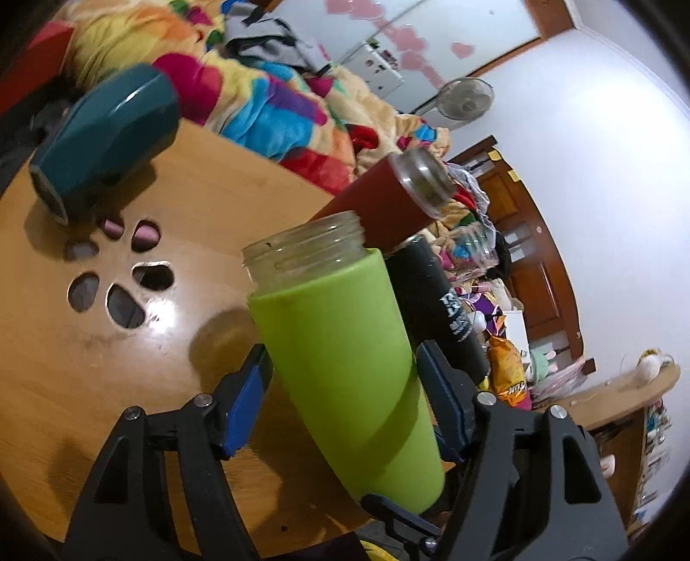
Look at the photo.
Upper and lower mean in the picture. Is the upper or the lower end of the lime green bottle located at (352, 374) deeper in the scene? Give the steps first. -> Ends: lower (414, 514); upper (296, 227)
Axis, upper to lower (right, down, forward): x=0.33, y=0.93, z=0.15
Result: lower
